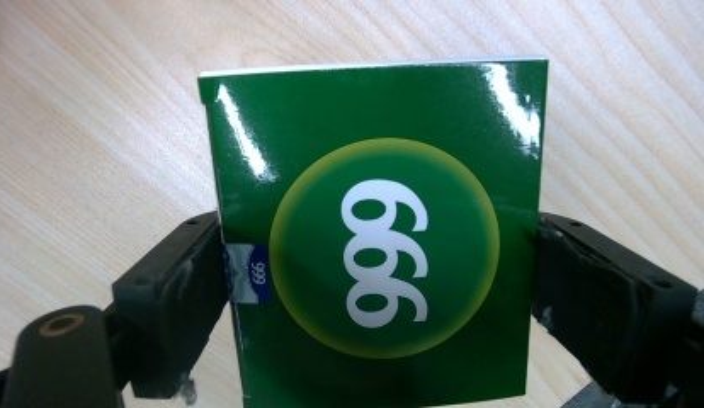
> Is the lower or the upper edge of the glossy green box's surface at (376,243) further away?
lower
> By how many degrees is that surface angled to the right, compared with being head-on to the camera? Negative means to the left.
7
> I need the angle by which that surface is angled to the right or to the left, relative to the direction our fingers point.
1° right
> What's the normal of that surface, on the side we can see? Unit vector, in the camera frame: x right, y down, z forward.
(0.05, 0.22, -0.97)
